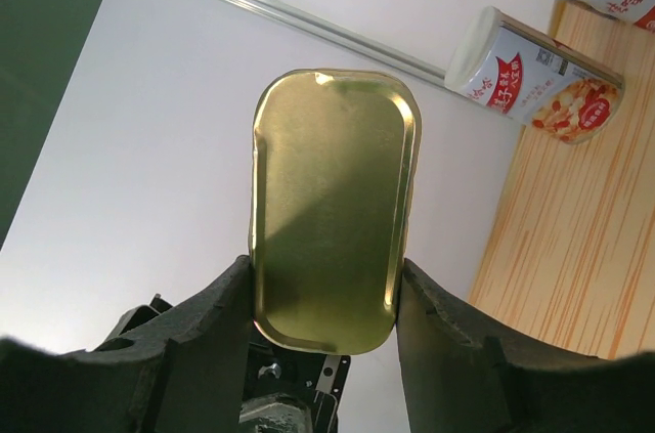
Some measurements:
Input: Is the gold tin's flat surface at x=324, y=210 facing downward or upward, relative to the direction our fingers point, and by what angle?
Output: up by 35°
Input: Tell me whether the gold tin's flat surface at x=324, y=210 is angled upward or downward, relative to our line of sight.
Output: down
